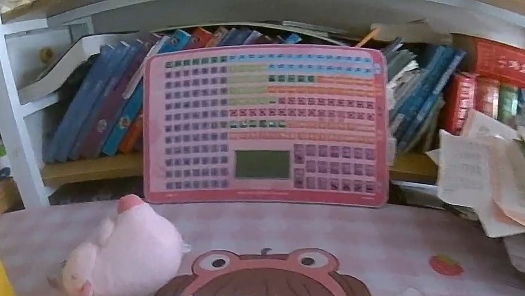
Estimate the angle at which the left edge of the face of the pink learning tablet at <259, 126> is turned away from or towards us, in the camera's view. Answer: away from us by 6 deg
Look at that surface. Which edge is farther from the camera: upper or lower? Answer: the upper edge
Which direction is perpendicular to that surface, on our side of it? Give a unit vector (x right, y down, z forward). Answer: x=-0.10, y=-0.13, z=-0.99
